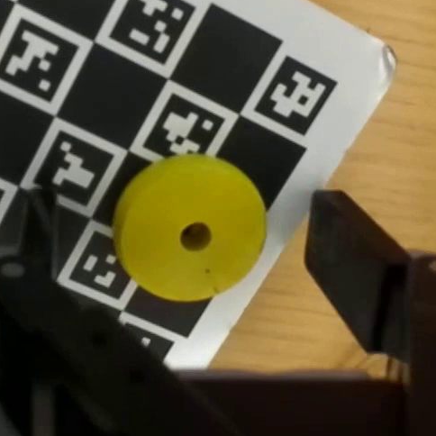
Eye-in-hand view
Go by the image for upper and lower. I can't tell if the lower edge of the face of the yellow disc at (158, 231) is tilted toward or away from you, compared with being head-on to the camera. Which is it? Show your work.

Normal (right, down, forward): x=0.26, y=0.38, z=-0.89
Result: Away from me.

